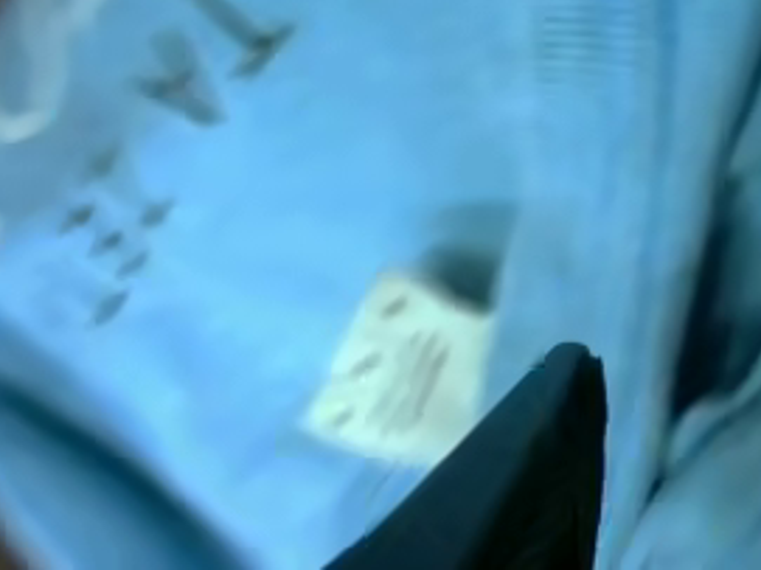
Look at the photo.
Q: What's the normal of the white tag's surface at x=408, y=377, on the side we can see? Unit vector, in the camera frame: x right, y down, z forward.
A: x=-0.69, y=0.26, z=-0.68
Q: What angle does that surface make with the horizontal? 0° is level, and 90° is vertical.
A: 4 deg
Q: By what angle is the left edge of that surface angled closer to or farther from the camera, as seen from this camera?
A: farther from the camera by 44 deg
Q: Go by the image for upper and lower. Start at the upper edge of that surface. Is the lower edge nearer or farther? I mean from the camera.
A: farther
